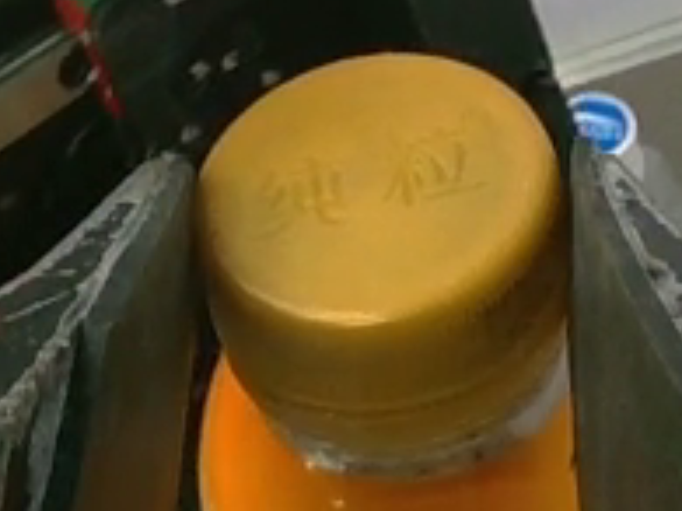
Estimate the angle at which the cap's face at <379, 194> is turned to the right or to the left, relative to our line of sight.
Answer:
left by 14 degrees
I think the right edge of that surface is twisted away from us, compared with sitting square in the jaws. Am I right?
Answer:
no
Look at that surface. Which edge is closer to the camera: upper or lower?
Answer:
lower
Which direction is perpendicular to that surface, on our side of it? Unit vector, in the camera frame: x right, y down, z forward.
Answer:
(-0.21, -0.61, -0.77)
